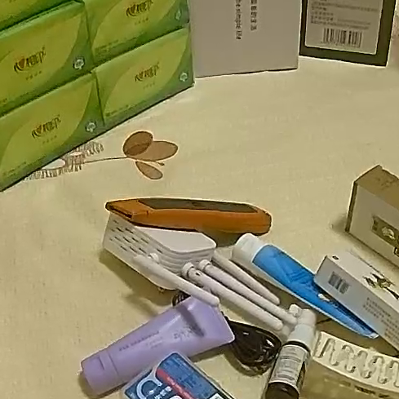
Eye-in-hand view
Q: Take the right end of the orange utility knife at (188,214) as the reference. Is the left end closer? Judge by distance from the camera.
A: yes
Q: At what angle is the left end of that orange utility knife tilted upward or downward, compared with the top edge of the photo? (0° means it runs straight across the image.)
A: 5 deg upward
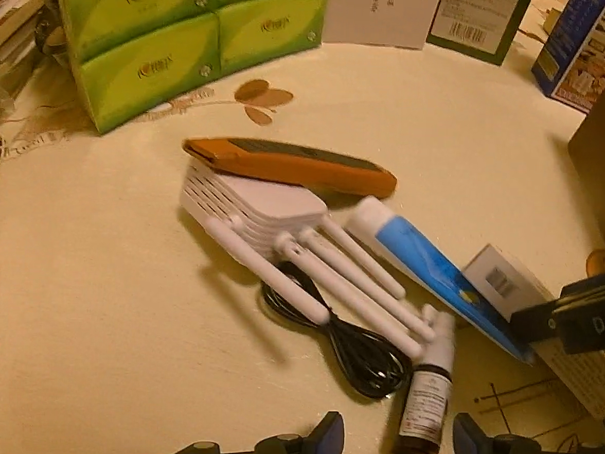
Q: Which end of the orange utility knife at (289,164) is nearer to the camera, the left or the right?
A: the left end
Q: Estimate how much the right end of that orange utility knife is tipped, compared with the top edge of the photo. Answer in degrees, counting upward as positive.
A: -9
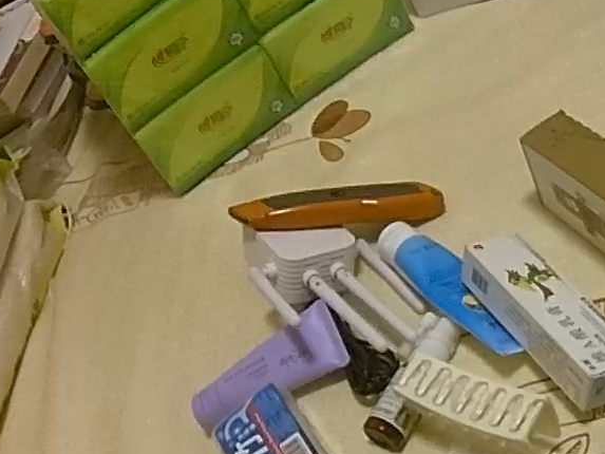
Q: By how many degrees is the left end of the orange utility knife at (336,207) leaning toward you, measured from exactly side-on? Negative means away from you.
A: 4
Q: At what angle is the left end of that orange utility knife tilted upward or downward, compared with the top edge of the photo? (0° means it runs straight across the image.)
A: 5 deg downward
